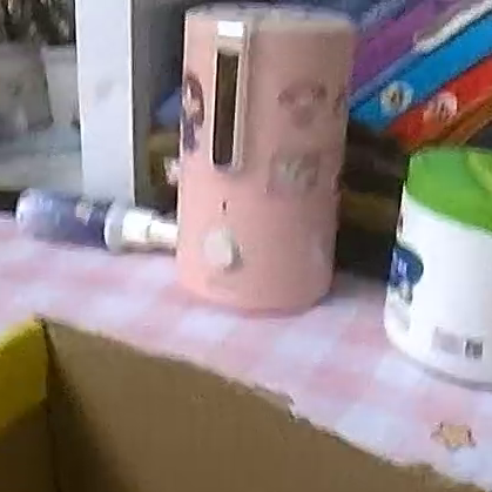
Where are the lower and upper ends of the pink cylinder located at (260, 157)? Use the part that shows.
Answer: (252, 311) and (268, 5)
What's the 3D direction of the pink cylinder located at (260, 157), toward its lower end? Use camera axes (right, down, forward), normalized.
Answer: x=-0.03, y=0.92, z=0.38
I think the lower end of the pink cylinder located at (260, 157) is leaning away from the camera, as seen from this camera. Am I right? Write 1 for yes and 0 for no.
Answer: 1
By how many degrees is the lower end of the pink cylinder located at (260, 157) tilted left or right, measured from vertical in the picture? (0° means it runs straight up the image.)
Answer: 3 degrees left
